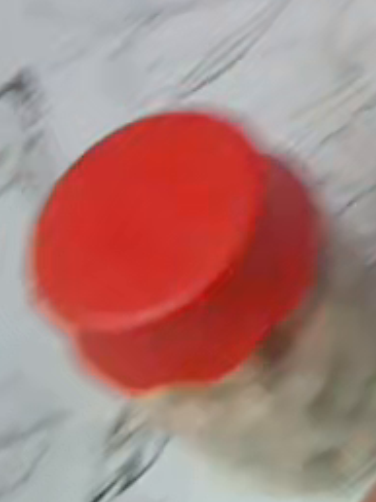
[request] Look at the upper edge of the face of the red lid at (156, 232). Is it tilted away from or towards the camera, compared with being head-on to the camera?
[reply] away from the camera
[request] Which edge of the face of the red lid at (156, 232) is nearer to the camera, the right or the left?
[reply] the right edge
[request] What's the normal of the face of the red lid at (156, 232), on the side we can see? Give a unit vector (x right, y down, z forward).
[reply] x=-0.45, y=-0.42, z=-0.79
